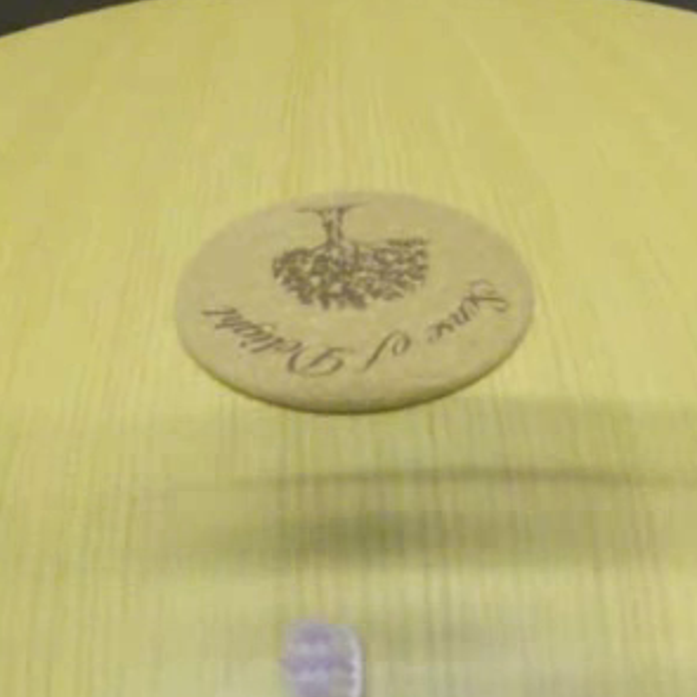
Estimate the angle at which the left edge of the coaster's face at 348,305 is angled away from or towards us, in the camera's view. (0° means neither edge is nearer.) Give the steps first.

Normal (right, down, forward): (-0.03, -0.64, -0.77)
Result: Away by 3°

